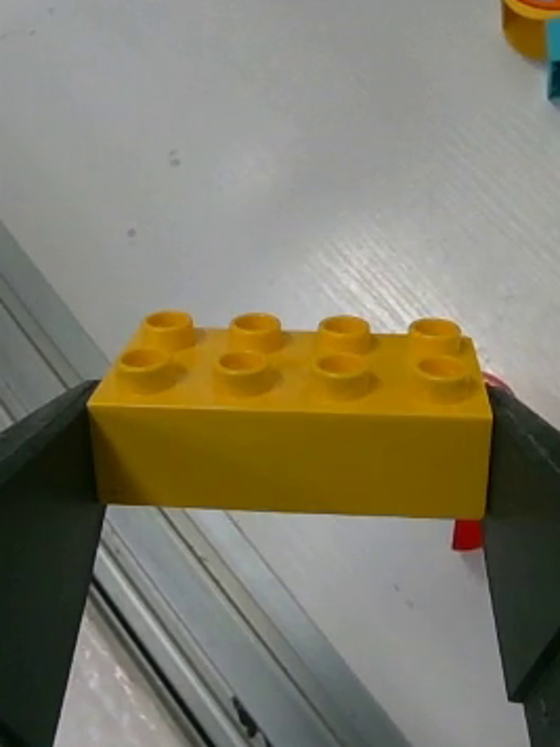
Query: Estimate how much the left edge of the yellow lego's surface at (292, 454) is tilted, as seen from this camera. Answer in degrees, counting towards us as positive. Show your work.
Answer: Normal (right, down, forward): (-0.11, 0.42, -0.90)
Result: -6
